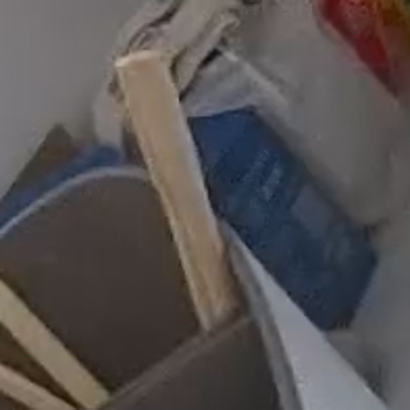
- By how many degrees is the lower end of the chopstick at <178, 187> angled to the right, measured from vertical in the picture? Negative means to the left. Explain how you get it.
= Ends: lower <223, 325>; upper <134, 49>
Result: 18
